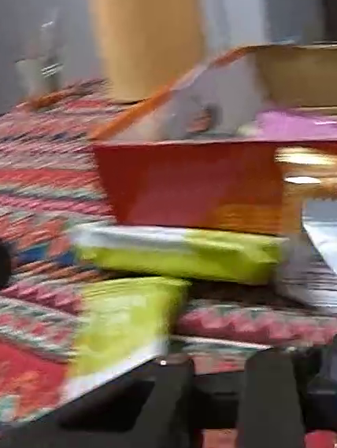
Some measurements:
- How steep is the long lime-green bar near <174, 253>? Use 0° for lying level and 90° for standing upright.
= 0°
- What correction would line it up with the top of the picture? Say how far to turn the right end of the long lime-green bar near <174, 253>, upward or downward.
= Turn it 5° upward
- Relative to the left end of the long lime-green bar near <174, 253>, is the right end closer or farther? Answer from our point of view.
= Closer
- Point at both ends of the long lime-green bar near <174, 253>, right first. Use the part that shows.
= <281, 262> and <68, 242>
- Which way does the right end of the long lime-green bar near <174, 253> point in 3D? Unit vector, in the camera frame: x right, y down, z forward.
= (0.81, 0.05, -0.59)
